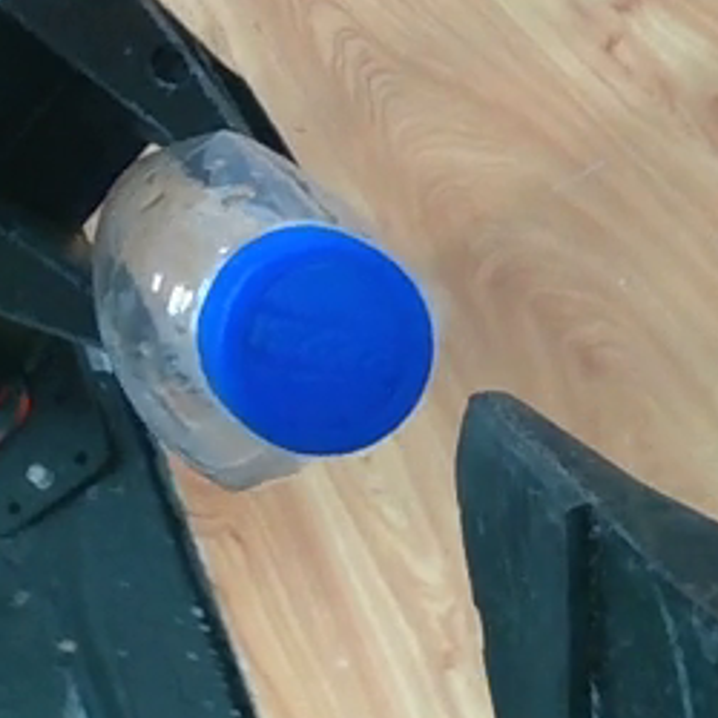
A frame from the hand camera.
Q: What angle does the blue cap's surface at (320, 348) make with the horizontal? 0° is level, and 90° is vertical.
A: 48 deg
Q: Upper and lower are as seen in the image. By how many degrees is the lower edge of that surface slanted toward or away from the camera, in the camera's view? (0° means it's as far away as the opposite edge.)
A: 0 deg
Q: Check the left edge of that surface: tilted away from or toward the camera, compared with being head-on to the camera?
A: Toward
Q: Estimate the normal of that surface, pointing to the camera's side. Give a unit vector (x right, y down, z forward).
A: (0.19, 0.00, -0.98)
